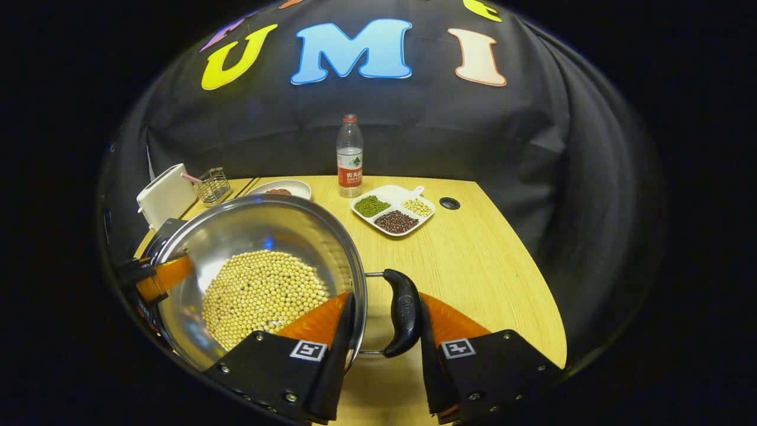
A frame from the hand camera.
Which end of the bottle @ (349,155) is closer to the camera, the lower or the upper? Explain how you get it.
Ends: lower (350,197); upper (350,114)
Axis, upper to lower (right, down, forward): x=-0.04, y=0.88, z=0.47
Result: the upper end

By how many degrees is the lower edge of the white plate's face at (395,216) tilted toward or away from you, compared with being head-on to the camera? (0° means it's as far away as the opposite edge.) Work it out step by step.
Normal (right, down, forward): x=0.01, y=-0.76, z=-0.65
Result: toward me by 48 degrees

